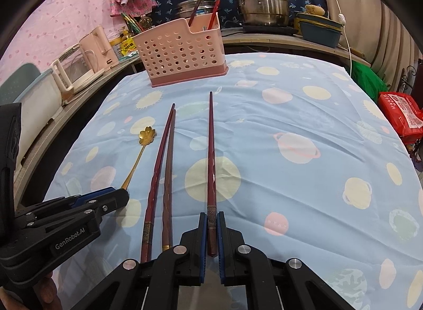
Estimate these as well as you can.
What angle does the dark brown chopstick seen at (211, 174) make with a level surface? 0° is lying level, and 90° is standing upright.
1 deg.
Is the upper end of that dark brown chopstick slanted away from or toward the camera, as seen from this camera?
Away.
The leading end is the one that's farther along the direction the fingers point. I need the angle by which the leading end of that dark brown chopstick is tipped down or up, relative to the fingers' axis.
Up by 40 deg.
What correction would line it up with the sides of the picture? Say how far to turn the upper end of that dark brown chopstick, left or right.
0 deg.
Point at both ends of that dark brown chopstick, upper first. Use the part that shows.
(211, 91) and (212, 256)
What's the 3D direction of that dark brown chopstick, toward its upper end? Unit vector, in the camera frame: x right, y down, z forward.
(-0.01, -0.73, 0.68)
